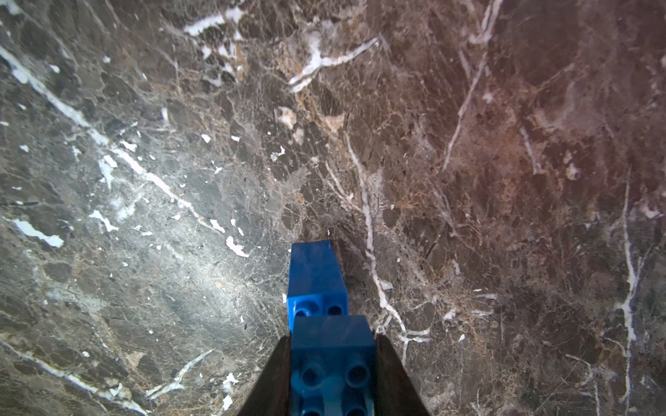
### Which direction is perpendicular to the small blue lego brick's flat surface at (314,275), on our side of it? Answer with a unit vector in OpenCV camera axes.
(-0.03, -0.98, -0.20)

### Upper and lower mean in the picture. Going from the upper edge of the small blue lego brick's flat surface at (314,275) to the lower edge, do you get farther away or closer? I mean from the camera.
closer

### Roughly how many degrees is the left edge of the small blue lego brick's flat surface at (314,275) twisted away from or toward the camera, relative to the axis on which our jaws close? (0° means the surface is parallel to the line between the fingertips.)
2° away from the camera

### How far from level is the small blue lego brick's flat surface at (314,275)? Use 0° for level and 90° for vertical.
89°

